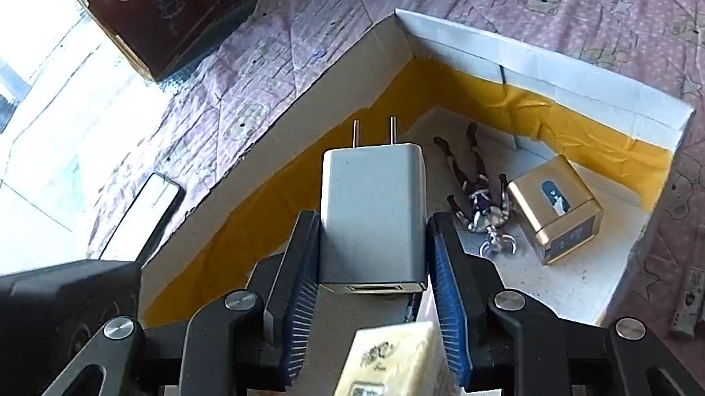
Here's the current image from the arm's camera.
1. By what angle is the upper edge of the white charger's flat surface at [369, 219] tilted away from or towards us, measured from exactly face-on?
14° away.
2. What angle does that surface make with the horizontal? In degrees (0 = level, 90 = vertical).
17°.
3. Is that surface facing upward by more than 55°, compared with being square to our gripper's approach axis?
No.
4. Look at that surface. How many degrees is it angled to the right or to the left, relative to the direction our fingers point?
15° left.
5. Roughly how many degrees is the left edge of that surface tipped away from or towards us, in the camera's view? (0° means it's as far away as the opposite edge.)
12° away.
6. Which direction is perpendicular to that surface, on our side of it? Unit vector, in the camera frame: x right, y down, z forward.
(-0.23, -0.28, -0.93)
